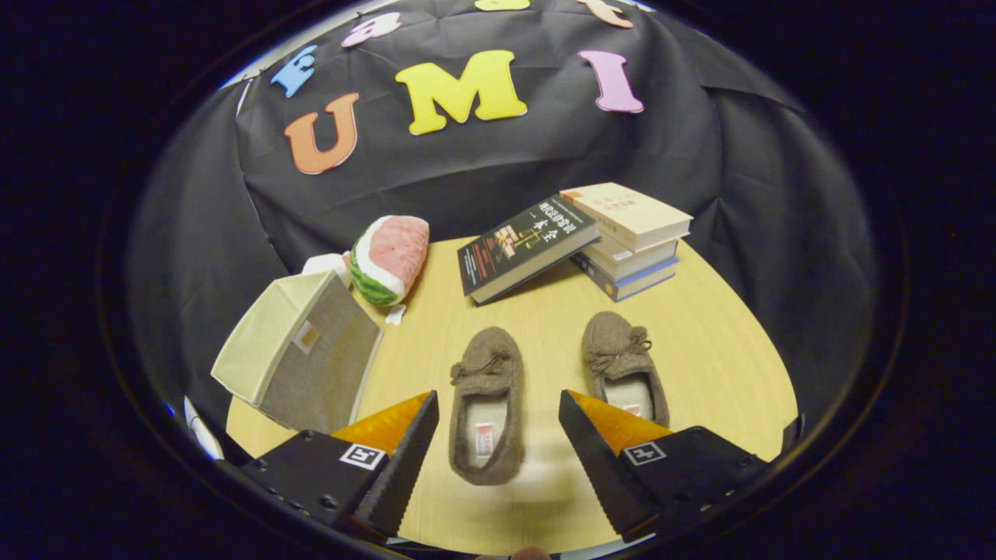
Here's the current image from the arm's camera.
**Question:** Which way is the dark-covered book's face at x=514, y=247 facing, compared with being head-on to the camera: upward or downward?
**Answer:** upward

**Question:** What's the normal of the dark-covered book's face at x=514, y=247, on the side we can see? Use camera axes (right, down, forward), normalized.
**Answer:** [-0.49, -0.59, -0.64]

